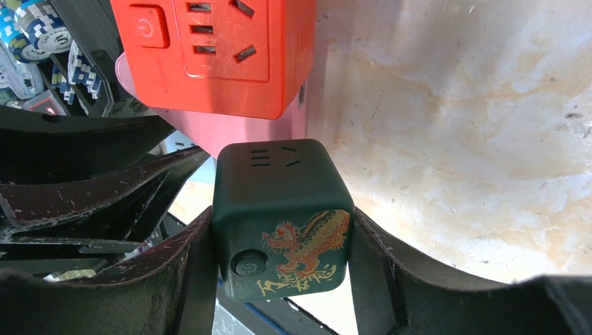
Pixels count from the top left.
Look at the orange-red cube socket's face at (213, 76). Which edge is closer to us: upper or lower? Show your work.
Normal (right, down, forward): x=-0.20, y=0.59, z=-0.78
Result: upper
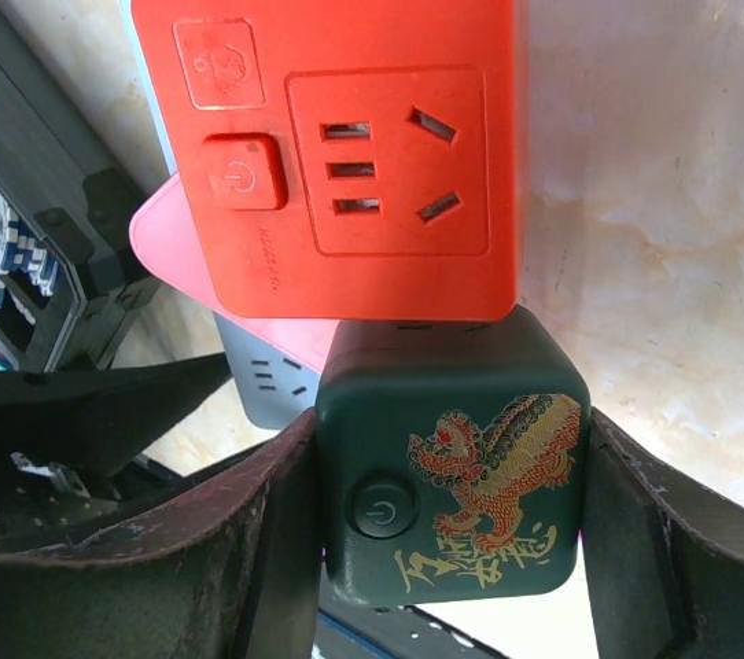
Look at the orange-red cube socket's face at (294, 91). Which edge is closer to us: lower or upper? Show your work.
Normal (right, down, forward): x=-0.19, y=0.52, z=-0.83
Result: upper
